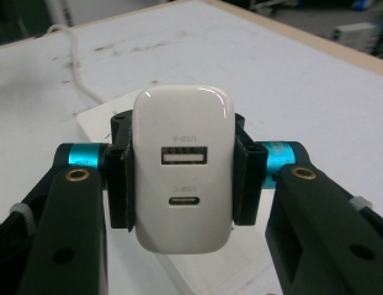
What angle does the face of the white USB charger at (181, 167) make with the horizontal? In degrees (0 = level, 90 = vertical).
52 degrees
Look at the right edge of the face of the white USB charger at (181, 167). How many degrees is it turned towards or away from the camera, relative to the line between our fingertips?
2 degrees towards
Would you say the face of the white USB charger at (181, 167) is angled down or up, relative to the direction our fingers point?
up
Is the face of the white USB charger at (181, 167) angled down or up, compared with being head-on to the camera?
down
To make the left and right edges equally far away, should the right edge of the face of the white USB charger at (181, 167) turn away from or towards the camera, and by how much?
turn it 4 degrees towards the camera
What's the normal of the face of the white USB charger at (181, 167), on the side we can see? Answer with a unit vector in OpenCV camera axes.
[0.11, 0.09, -0.99]
